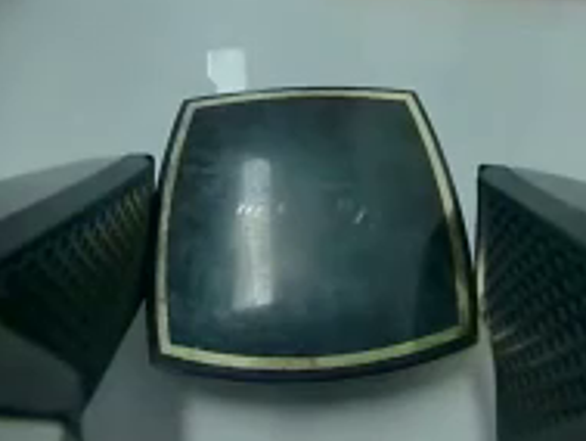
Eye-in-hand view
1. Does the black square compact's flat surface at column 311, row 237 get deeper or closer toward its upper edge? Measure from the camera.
deeper
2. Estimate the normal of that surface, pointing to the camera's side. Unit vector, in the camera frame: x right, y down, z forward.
(-0.01, -0.37, -0.93)
